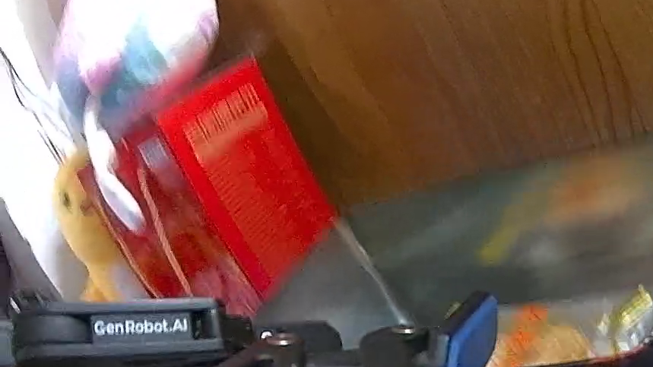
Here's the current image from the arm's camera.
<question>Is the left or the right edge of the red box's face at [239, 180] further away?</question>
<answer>right</answer>
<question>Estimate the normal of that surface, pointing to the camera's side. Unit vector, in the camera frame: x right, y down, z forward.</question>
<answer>x=0.62, y=-0.15, z=-0.77</answer>
